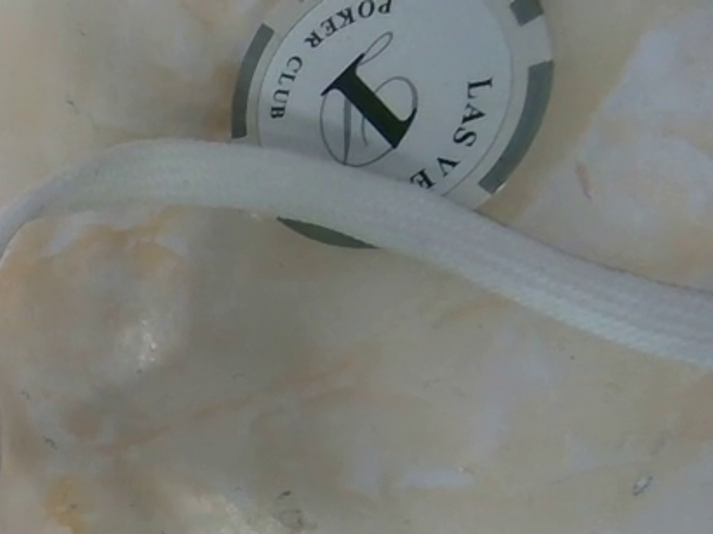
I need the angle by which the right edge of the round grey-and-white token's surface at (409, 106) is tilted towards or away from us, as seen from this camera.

Towards us by 10 degrees

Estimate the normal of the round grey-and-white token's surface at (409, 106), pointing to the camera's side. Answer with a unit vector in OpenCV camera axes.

(-0.21, 0.19, -0.96)

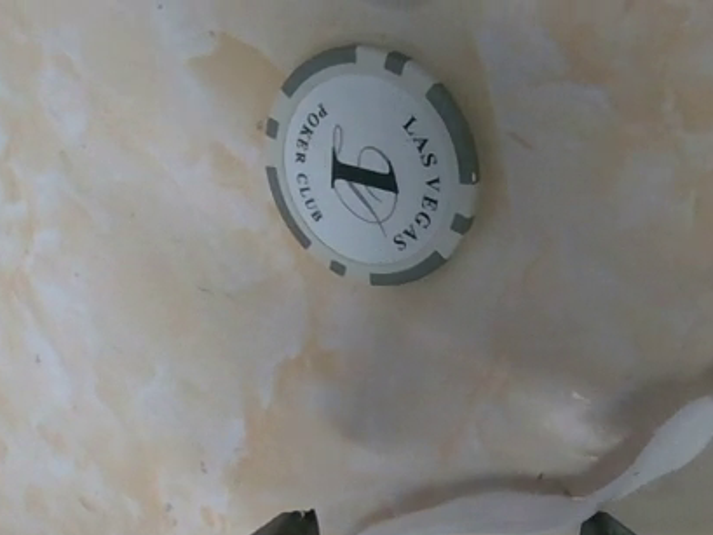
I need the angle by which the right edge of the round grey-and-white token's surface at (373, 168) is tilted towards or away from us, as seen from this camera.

Towards us by 28 degrees

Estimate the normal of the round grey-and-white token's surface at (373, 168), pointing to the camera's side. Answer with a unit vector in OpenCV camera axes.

(-0.48, 0.33, -0.81)

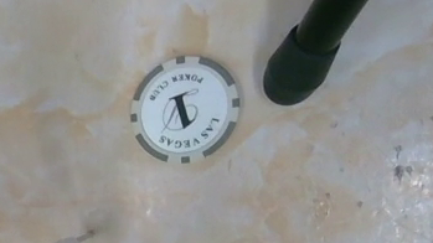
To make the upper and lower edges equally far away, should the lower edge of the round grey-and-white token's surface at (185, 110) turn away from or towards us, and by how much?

Turn it away from us by 5 degrees

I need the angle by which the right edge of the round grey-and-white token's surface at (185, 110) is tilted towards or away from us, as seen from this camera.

Towards us by 5 degrees

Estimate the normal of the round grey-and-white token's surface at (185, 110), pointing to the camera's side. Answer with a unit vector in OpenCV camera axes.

(-0.04, -0.07, -1.00)

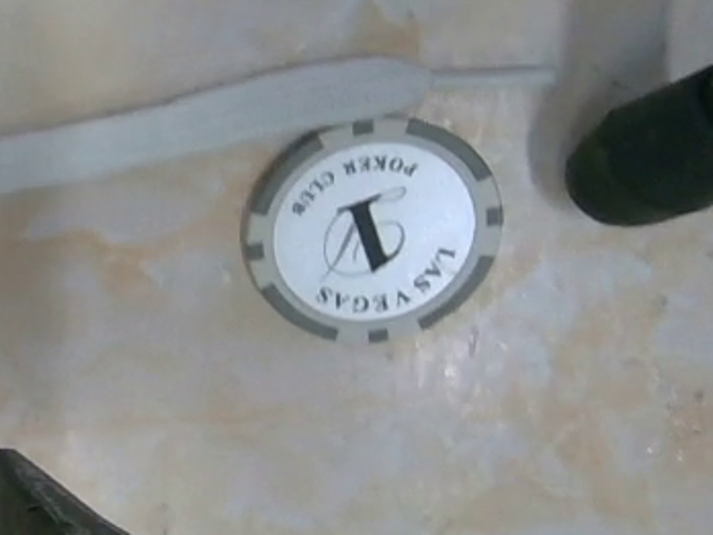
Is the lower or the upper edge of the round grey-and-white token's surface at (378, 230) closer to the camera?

The upper edge

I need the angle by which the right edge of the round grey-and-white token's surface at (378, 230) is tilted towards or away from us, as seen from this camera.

Away from us by 13 degrees

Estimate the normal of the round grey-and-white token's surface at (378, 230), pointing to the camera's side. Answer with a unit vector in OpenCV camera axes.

(0.21, 0.21, -0.95)

